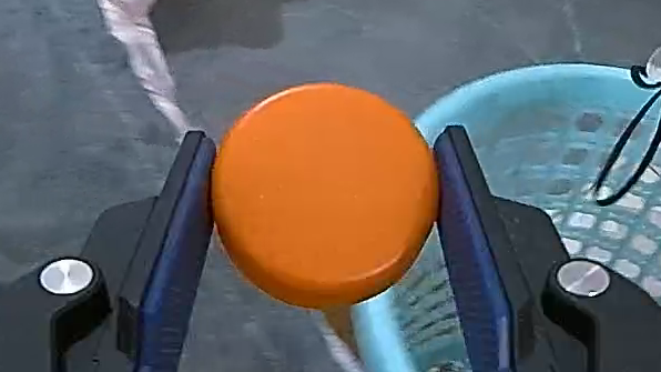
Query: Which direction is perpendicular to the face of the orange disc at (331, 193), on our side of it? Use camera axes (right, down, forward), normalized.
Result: x=0.07, y=-0.31, z=-0.95
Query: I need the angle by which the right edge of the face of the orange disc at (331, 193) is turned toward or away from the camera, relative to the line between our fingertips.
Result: 2° away from the camera
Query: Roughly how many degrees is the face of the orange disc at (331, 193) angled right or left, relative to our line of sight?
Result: 4° right
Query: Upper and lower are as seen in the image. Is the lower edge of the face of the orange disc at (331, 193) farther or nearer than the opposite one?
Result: Nearer
